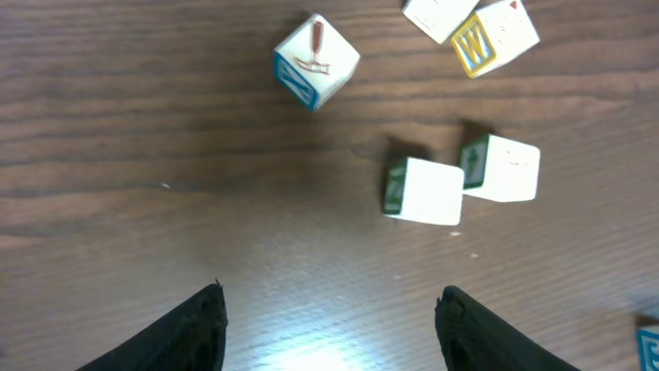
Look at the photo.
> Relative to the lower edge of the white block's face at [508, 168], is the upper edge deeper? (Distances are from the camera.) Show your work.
Normal (right, down, forward): [0.16, -0.09, -0.98]
Result: yes
